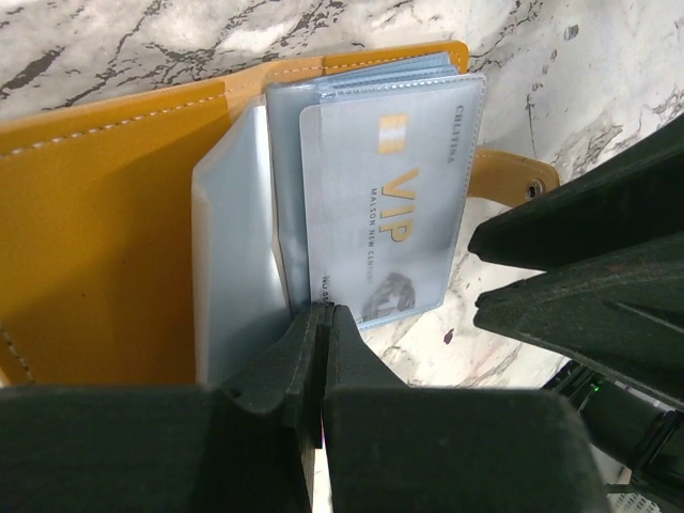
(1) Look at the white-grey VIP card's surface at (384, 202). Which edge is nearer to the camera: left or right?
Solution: Left.
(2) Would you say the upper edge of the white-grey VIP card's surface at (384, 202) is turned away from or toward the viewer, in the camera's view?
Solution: Toward.
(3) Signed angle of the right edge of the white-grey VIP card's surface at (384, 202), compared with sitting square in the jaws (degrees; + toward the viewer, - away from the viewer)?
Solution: -21
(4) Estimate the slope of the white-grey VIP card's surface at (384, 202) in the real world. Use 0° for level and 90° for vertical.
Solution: 17°.
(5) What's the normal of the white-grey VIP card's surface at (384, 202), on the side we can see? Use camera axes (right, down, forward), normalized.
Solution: (0.35, 0.56, -0.75)
